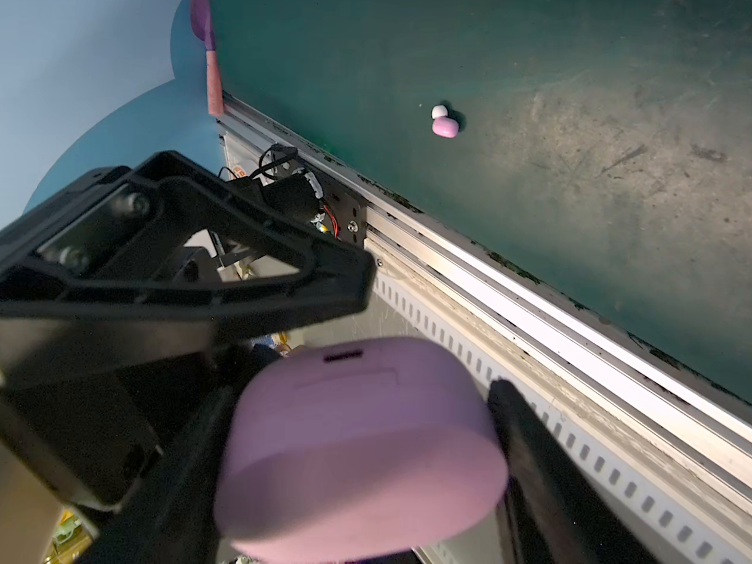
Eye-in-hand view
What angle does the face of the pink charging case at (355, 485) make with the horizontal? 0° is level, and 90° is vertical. 56°
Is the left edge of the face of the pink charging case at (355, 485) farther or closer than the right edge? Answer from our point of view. closer
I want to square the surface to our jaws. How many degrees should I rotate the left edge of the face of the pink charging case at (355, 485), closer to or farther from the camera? turn it 5° farther from the camera
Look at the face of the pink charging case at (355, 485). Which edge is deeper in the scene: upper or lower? the lower edge
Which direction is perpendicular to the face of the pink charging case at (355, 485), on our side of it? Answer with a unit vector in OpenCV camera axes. [0.15, 0.60, -0.79]
